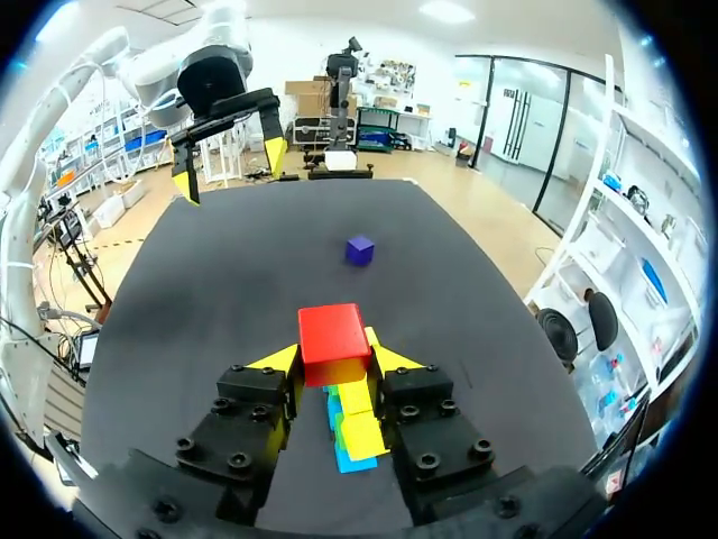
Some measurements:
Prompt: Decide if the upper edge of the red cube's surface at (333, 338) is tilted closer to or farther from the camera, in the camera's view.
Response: Farther from the camera

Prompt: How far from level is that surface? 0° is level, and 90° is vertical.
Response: 3 deg

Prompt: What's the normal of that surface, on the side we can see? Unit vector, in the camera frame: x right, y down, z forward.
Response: [0.08, -0.76, -0.65]

